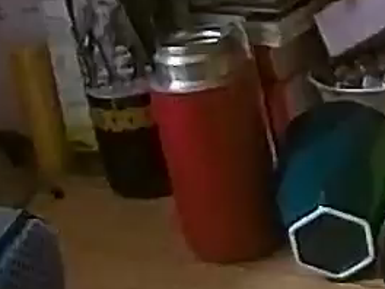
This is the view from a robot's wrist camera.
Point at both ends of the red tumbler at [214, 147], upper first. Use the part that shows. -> [193, 30] and [238, 262]
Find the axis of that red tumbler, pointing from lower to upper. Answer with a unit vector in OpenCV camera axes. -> [-0.18, -0.94, -0.30]
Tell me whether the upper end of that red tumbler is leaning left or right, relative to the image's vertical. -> Left
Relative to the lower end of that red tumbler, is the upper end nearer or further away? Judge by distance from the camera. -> Nearer
